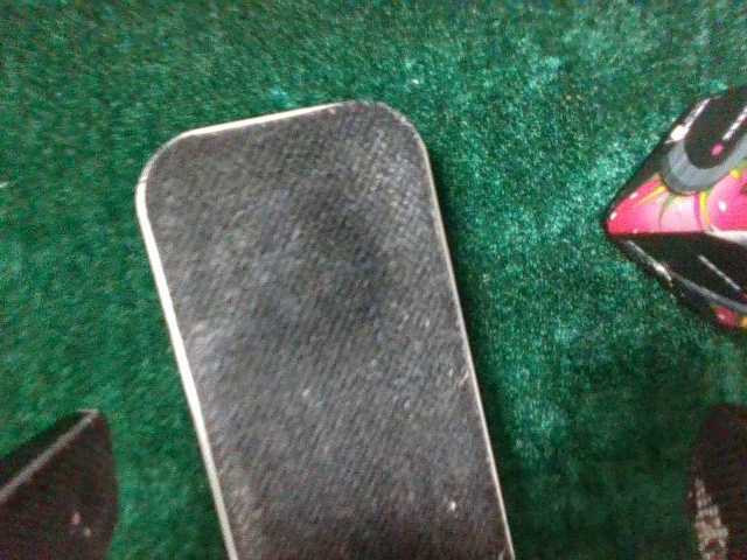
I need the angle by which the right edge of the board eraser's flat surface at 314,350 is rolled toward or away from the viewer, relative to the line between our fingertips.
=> Away from the viewer by 6°.
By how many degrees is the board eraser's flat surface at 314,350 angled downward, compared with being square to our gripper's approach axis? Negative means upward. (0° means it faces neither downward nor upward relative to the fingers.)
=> -18
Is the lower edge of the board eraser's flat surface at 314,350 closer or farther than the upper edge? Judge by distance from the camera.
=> Farther.
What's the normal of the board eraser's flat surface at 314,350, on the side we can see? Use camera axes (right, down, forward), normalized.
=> x=0.10, y=0.08, z=-0.99
